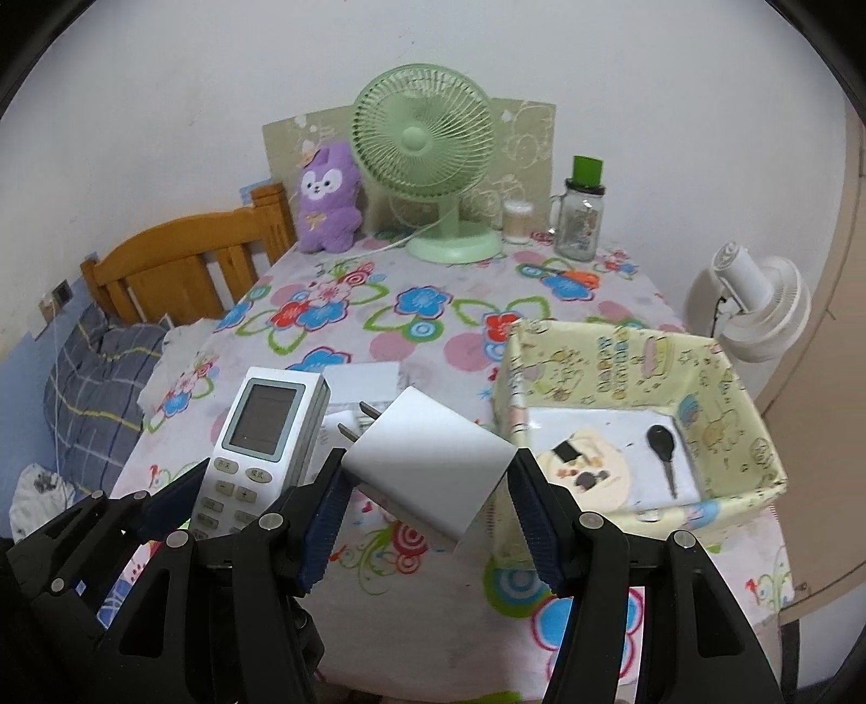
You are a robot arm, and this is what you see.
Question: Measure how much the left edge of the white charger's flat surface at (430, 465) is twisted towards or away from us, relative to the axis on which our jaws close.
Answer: 0°

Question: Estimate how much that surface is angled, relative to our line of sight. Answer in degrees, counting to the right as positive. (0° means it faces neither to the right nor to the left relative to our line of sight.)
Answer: 0

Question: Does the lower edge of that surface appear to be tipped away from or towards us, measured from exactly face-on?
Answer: towards us

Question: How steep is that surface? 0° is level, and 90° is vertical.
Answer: 8°

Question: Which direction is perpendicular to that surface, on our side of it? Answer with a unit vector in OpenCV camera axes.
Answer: x=0.00, y=-0.67, z=-0.75

